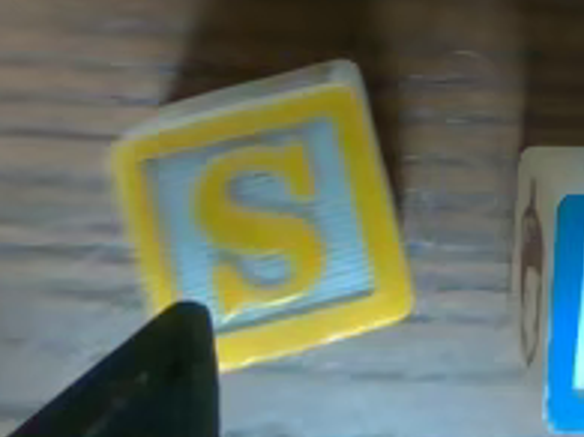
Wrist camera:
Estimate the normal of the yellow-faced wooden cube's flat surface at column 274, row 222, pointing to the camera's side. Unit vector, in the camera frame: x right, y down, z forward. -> [-0.07, 0.26, -0.96]
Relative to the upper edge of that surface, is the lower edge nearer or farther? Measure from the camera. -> farther
